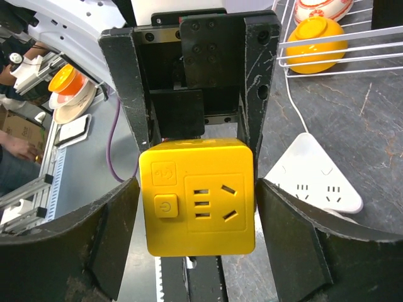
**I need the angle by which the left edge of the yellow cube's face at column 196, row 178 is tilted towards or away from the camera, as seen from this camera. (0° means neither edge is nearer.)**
4 degrees away.

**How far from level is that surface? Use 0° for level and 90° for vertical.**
44 degrees.

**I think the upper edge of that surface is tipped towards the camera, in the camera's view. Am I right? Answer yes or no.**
Yes.

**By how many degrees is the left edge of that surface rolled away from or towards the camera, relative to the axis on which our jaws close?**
3 degrees away.

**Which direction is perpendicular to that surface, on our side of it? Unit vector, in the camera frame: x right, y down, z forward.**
(-0.04, 0.16, -0.99)

